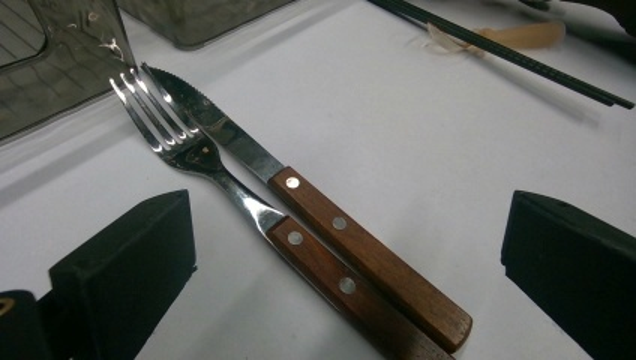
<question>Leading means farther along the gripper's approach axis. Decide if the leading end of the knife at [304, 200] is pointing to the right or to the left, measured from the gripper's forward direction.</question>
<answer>to the left</answer>
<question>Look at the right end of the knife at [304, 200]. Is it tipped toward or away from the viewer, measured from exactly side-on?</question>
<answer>toward the viewer</answer>
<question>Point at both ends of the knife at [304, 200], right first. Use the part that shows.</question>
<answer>[465, 340] and [146, 62]</answer>
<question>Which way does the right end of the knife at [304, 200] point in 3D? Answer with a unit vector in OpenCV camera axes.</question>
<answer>(0.72, 0.59, -0.36)</answer>
